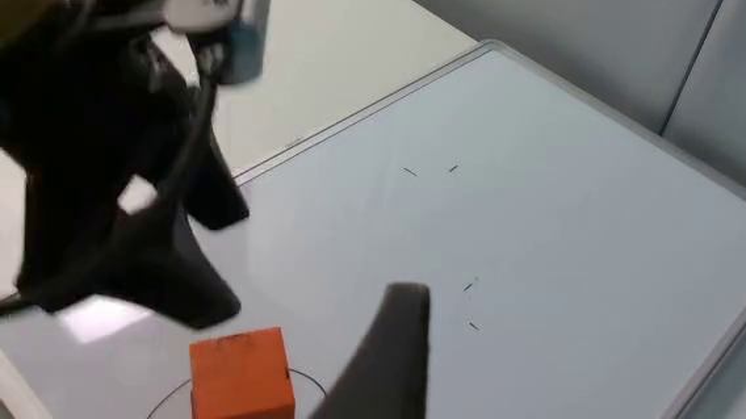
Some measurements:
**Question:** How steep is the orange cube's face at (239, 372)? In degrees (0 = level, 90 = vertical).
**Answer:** 1°

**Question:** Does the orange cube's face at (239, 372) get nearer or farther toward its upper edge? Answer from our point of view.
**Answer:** farther

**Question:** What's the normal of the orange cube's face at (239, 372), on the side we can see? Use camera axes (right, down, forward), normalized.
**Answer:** x=0.10, y=-0.70, z=-0.71

